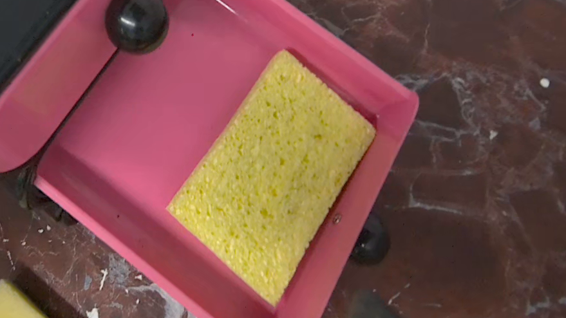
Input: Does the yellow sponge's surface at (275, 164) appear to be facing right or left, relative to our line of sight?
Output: right
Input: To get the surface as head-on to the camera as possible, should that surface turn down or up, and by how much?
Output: turn it 4 degrees down
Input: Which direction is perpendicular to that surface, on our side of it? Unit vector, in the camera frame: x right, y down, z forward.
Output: x=0.39, y=-0.08, z=-0.92
